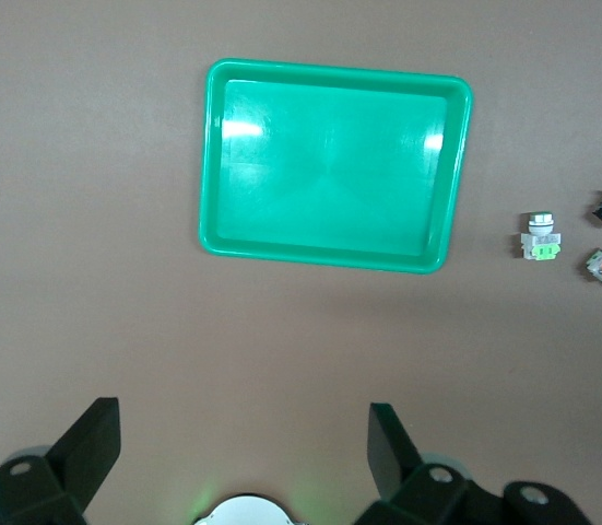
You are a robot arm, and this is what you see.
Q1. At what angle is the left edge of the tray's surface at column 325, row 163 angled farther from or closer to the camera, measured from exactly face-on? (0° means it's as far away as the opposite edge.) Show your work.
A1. Normal (right, down, forward): [0.03, 0.21, -0.98]
Result: Closer by 5°

